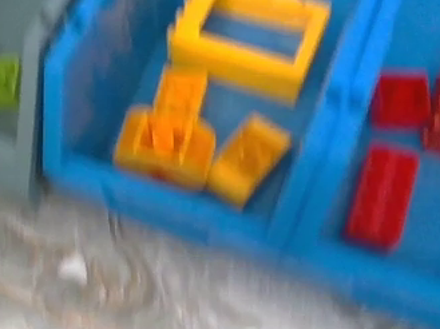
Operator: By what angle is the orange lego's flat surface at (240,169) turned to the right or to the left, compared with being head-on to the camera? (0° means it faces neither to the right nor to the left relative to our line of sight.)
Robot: right by 8 deg
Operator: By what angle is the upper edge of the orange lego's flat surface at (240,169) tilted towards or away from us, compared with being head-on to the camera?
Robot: away by 27 deg
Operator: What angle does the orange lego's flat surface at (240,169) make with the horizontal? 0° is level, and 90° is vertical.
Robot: 2 deg
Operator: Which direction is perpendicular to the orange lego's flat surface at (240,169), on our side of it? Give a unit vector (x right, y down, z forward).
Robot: x=0.08, y=-0.46, z=-0.88
